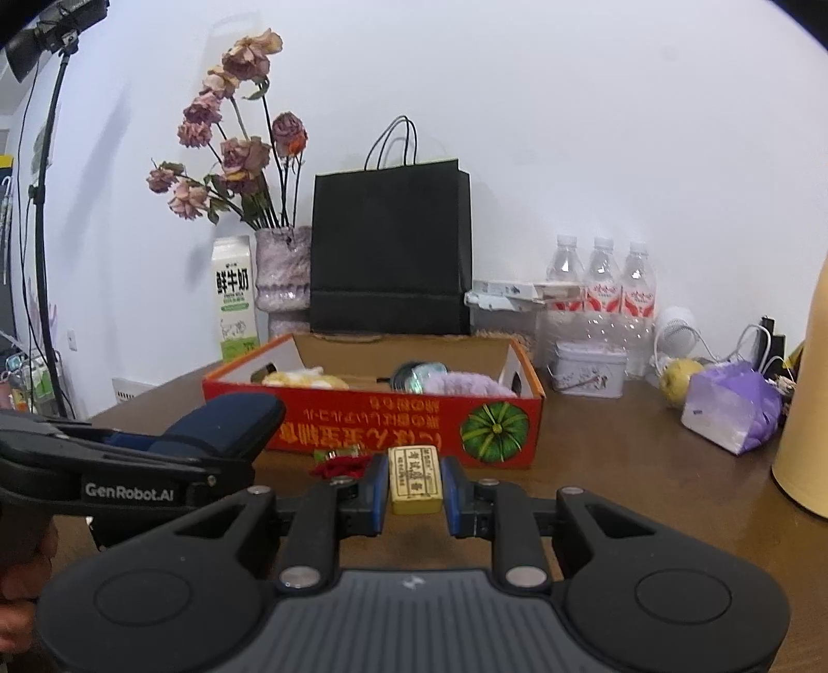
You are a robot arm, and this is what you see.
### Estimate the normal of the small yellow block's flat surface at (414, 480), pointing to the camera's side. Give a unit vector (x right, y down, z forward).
(-0.04, -0.83, -0.55)

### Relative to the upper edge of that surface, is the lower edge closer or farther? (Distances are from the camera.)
Closer

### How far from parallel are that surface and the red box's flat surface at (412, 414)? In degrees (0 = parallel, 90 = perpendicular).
71°

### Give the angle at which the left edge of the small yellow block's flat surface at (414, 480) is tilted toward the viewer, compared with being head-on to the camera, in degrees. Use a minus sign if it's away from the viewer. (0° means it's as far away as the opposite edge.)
-3

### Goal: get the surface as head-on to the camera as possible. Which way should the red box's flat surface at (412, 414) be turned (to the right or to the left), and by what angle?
Turn it 8° right

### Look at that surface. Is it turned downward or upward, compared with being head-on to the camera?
Down

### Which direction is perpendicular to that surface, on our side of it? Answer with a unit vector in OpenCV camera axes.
(-0.13, 0.26, -0.96)

